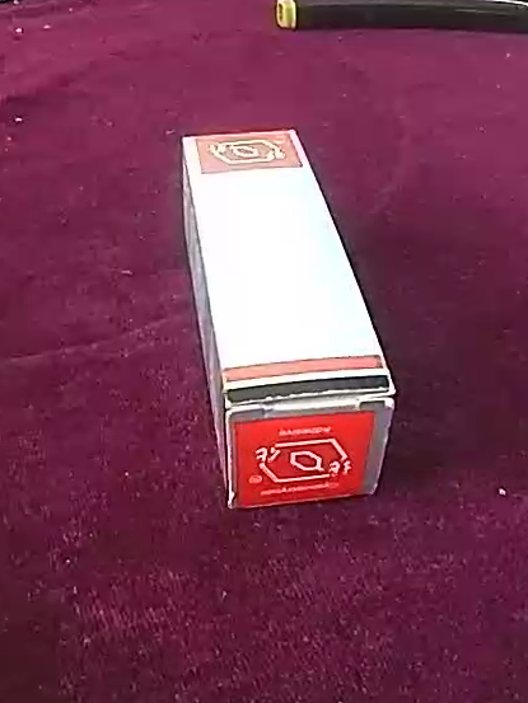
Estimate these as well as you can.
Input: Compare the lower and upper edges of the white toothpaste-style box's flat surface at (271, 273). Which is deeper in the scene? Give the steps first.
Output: Normal (right, down, forward): (-0.01, -0.74, -0.67)
Result: the upper edge
